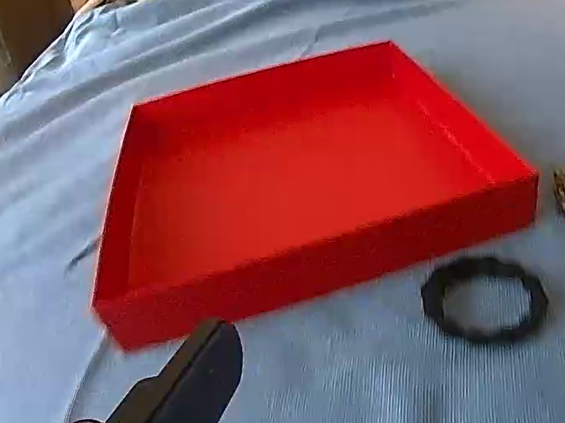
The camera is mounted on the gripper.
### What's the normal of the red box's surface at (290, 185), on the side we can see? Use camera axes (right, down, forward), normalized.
(-0.23, -0.76, -0.60)

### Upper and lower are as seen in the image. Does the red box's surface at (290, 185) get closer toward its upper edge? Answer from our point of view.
Nope

